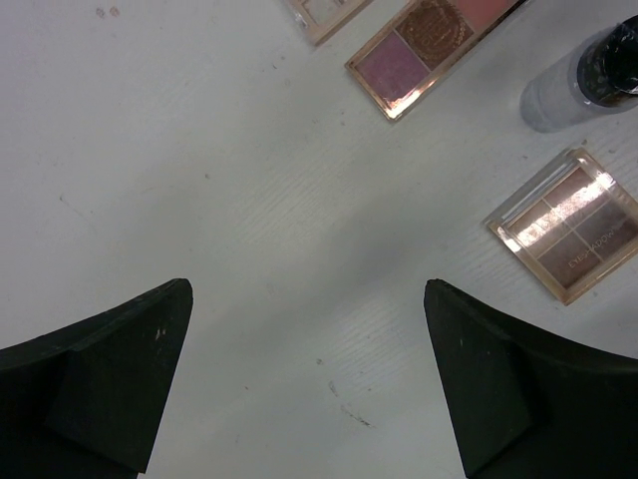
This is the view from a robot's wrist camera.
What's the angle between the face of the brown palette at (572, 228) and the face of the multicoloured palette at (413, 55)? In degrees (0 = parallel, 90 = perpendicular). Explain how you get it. Normal (right, down, forward): [-0.23, 0.11, -0.97]
Other normal: [-0.18, 0.11, -0.98]
Result: 3 deg
